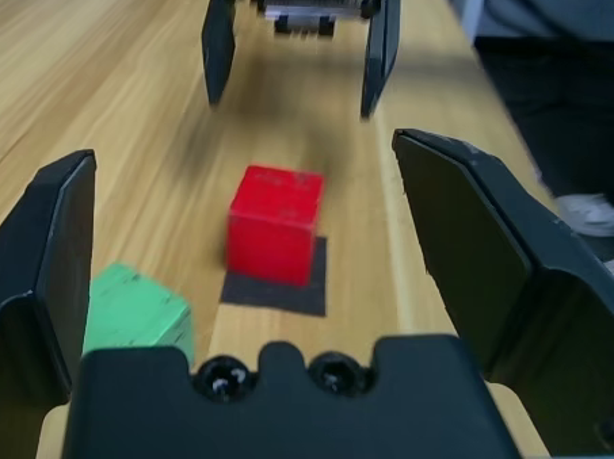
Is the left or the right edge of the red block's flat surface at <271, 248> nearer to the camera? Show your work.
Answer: Normal (right, down, forward): x=-0.13, y=0.67, z=-0.73
Result: The right edge
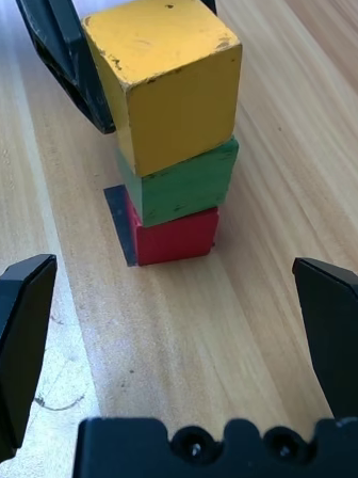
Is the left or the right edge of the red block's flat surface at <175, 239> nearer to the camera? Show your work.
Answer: Normal (right, down, forward): x=0.23, y=0.84, z=-0.50
Result: The left edge
